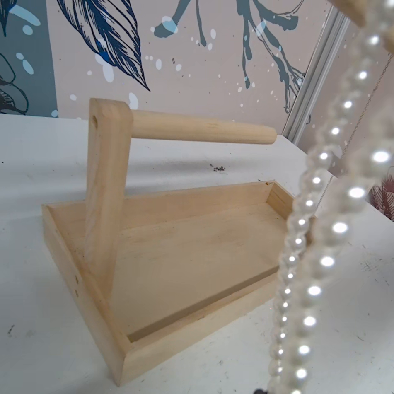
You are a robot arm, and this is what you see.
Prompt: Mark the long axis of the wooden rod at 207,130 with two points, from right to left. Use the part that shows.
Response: 276,136 and 130,124

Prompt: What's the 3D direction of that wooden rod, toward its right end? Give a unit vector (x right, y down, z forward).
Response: [0.79, -0.12, 0.60]

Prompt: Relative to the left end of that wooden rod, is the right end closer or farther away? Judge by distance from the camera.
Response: farther away

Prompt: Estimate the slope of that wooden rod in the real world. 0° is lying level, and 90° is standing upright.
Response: 1°

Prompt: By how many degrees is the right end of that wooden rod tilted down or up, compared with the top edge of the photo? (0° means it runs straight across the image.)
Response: 5° down

